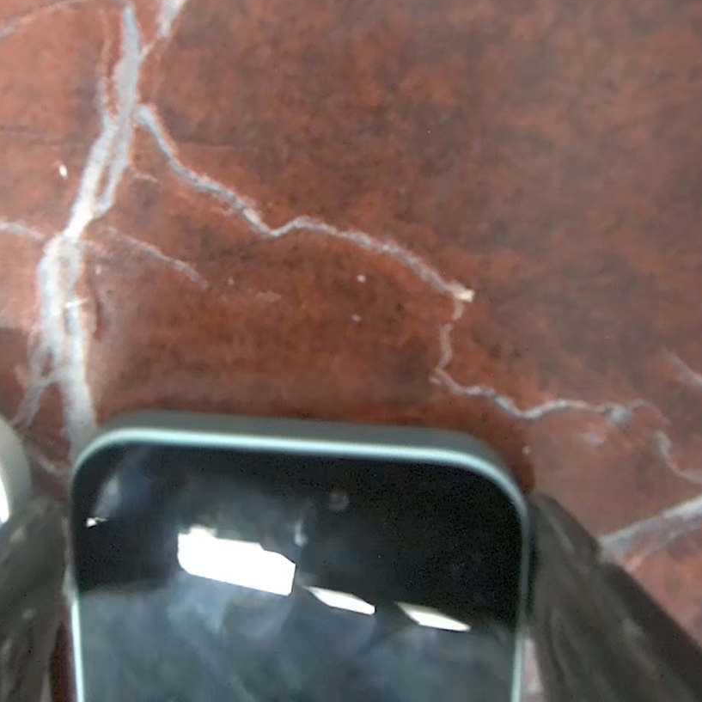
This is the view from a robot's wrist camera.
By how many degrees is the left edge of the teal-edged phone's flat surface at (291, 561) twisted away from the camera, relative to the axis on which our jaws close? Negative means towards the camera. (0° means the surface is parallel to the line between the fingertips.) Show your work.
Normal (right, down, forward): (0.03, 0.40, -0.92)
Line between the fingertips: (0.99, -0.02, 0.13)
Result: 6
